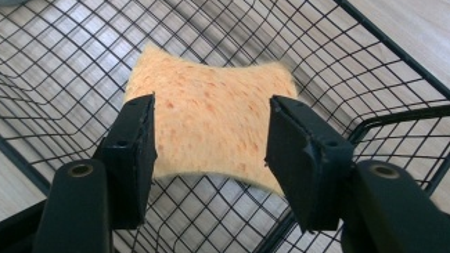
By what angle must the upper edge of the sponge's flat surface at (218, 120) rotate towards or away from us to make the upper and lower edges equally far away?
Turn it 2 deg towards us
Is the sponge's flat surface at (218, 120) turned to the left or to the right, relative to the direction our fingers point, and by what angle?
0 deg
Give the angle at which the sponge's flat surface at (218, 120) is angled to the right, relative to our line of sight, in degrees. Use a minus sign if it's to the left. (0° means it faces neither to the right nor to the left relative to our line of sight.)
6
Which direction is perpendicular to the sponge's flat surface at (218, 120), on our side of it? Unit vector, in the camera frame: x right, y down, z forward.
(0.14, -0.01, -0.99)
